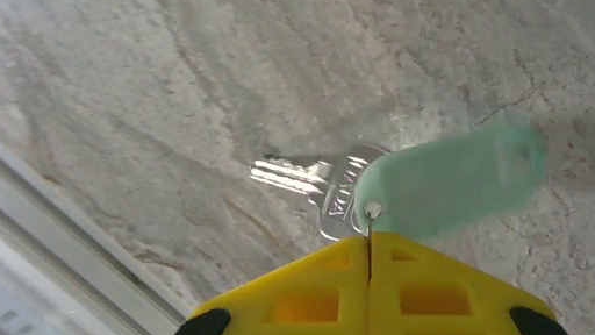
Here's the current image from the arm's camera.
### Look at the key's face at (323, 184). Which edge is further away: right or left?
Left

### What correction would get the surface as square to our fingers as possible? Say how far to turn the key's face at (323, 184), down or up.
Turn it 3° up

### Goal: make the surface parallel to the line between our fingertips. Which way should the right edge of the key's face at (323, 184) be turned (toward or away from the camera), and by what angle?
Turn it 15° away from the camera

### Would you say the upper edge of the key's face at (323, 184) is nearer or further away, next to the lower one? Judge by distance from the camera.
Nearer

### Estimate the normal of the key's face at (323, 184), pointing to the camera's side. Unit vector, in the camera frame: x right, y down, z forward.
(-0.36, 0.59, -0.72)

